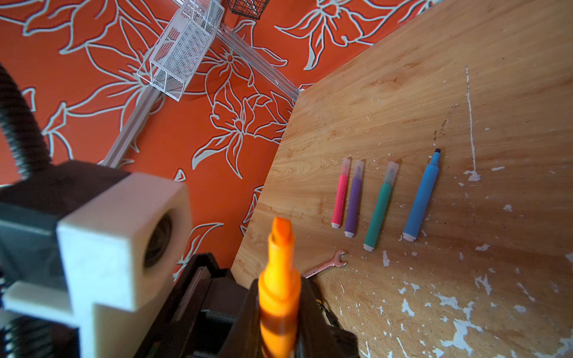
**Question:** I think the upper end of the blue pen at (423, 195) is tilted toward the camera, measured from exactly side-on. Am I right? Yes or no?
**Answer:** no

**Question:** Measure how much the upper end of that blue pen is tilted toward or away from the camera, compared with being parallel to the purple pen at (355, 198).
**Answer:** toward by 6°

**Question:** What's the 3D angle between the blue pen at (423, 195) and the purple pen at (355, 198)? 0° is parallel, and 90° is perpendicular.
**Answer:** 15°

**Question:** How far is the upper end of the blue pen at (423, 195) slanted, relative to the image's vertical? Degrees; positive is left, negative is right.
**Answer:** -18

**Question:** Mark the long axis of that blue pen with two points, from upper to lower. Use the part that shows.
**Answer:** (438, 148) and (408, 240)

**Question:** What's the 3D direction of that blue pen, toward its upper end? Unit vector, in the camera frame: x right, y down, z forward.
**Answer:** (0.42, -0.90, 0.14)

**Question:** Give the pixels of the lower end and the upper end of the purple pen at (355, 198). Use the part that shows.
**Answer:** (349, 237) and (360, 160)

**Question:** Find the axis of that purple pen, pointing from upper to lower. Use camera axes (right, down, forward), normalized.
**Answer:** (-0.28, 0.89, -0.35)

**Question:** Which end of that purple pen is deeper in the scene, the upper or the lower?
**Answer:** upper

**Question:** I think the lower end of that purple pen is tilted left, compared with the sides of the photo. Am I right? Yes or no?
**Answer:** yes

